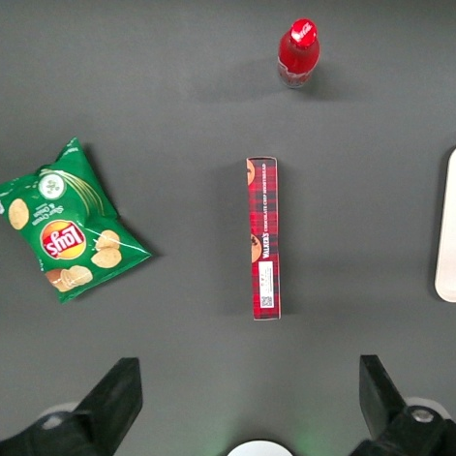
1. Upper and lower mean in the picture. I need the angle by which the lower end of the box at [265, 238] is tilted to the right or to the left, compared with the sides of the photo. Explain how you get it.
Ends: lower [266, 319]; upper [263, 157]
Result: Right by 1°
